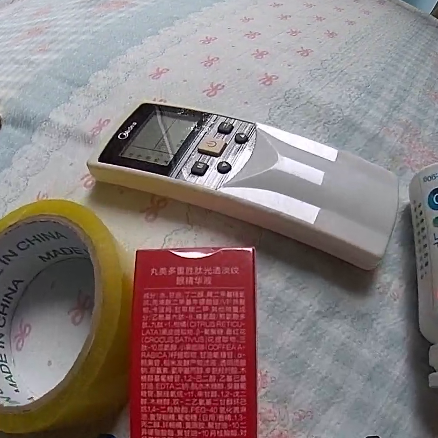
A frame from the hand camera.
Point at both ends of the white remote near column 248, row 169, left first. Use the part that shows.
column 95, row 134 and column 393, row 230
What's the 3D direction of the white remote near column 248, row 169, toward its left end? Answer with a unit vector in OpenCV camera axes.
x=-0.91, y=-0.33, z=0.24
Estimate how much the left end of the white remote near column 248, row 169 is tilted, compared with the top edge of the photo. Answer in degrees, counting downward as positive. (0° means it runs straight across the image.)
-18
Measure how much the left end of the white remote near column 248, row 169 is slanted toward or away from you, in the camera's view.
away by 15°
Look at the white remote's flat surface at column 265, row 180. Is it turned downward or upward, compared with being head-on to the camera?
up
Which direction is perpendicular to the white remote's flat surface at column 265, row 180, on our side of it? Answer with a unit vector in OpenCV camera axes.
x=-0.04, y=-0.52, z=-0.86
